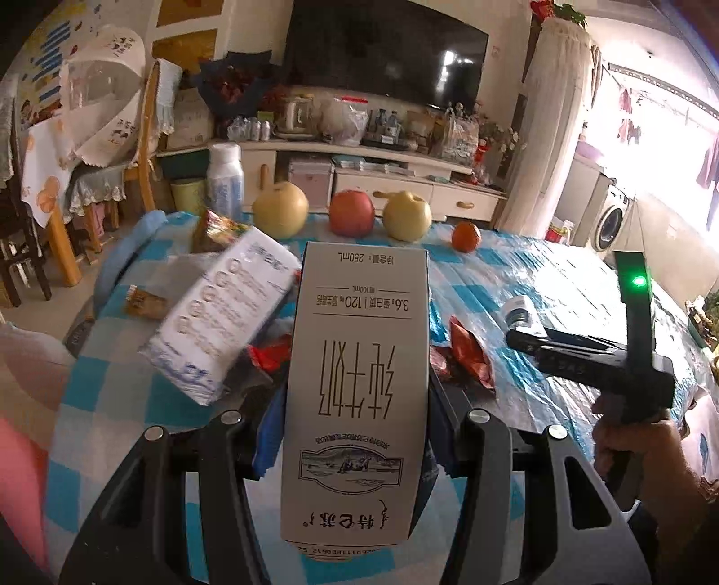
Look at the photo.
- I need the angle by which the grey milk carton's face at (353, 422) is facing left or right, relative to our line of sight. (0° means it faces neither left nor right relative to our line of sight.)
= 1 deg right.
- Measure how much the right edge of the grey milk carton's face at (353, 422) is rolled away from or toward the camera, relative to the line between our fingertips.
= 1 deg away from the camera.
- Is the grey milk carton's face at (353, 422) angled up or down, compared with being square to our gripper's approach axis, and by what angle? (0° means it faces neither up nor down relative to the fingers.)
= 35 deg up.
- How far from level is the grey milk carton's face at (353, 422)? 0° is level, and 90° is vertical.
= 33 deg.
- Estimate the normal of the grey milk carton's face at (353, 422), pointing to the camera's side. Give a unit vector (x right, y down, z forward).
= [0.04, -0.34, -0.94]
